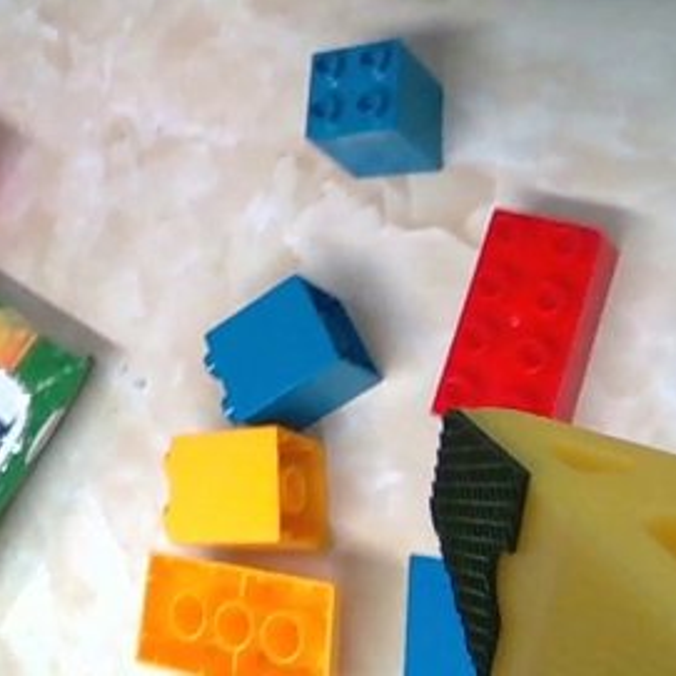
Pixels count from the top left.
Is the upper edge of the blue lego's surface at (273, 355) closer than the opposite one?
Nope
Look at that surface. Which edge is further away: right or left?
The left edge
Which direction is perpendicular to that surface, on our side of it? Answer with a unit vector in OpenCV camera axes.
x=-0.44, y=-0.21, z=-0.87
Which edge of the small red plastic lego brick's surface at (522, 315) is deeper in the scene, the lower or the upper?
The upper edge
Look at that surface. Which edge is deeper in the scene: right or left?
The left edge
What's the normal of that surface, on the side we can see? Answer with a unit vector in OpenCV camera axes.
x=-0.42, y=-0.22, z=-0.88
